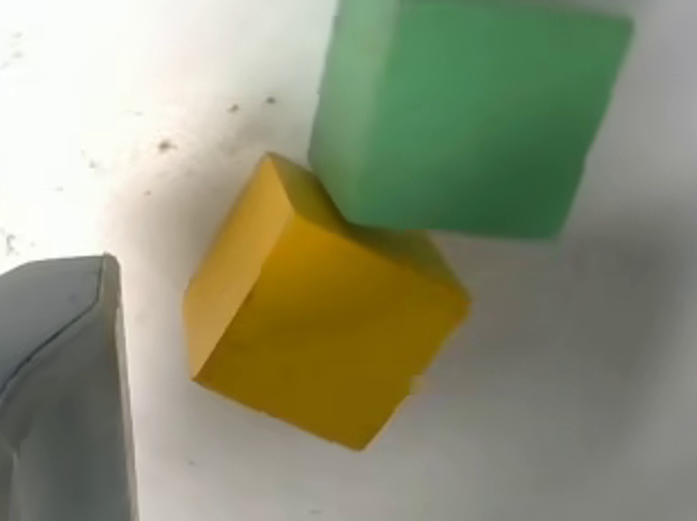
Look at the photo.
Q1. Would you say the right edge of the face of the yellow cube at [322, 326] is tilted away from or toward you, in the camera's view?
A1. away from me

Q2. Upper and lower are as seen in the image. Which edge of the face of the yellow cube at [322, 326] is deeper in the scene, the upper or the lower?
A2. the lower edge

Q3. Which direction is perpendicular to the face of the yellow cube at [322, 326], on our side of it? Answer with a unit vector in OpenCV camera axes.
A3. x=0.22, y=0.39, z=-0.89

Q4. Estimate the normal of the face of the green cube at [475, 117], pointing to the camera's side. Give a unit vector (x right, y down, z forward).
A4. x=0.16, y=0.39, z=-0.91

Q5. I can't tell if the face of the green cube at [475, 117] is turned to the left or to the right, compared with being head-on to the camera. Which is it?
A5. to the right

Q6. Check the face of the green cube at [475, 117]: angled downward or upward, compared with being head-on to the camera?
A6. downward

